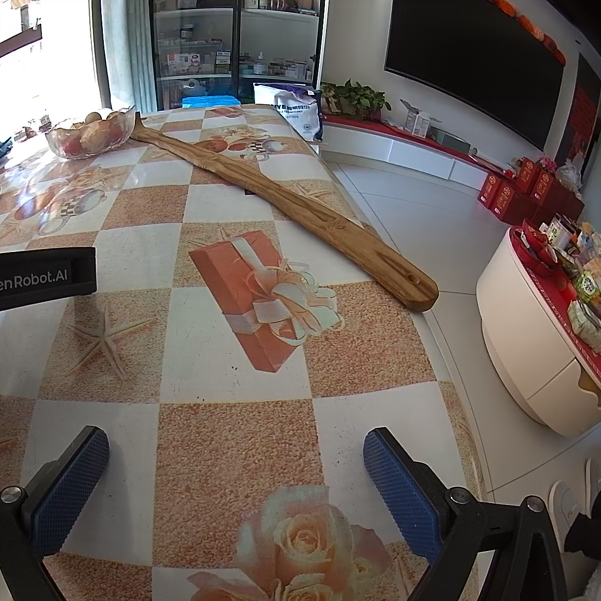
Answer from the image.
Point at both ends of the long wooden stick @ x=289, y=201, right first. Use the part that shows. x=433, y=304 and x=129, y=128
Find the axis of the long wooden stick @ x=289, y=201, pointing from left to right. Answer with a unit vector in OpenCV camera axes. x=0.67, y=0.59, z=-0.44
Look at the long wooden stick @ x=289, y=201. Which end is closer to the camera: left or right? Right
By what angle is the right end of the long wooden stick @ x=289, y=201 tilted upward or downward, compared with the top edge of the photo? 30° down
